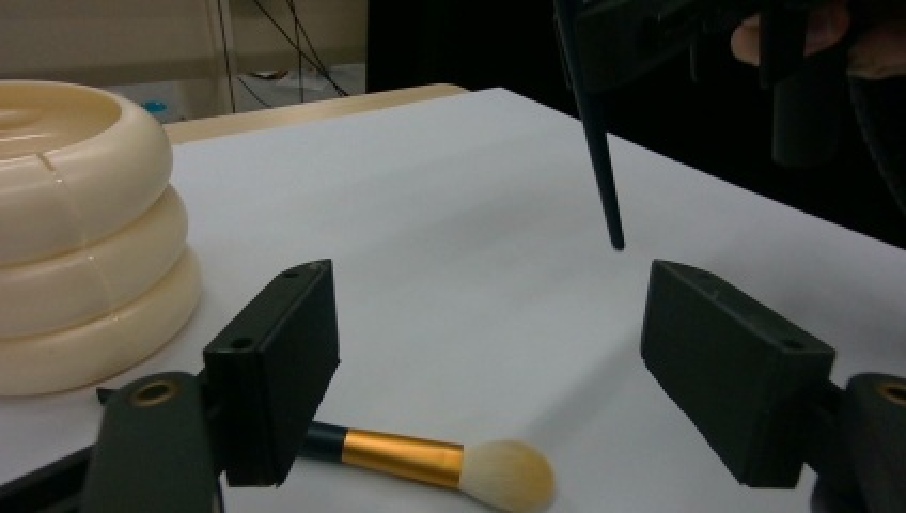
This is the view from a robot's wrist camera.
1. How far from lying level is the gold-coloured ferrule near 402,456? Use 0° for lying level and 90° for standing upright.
0°.
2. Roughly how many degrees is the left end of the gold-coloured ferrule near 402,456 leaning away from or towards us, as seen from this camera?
3° away.
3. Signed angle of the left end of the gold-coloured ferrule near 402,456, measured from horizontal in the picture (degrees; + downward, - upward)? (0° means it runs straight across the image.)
-11
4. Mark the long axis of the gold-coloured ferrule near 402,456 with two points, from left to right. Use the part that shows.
344,445 and 461,468
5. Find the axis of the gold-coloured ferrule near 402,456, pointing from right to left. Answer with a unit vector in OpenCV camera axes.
(-0.98, -0.18, 0.03)
